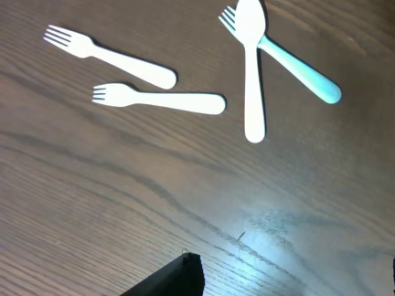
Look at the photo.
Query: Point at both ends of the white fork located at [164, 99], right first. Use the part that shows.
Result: [225, 105] and [92, 92]
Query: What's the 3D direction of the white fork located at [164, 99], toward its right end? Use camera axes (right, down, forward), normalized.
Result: (0.92, 0.10, -0.37)
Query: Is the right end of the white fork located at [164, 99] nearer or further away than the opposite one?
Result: nearer
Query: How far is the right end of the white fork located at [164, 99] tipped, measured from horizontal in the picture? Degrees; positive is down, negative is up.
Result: 5
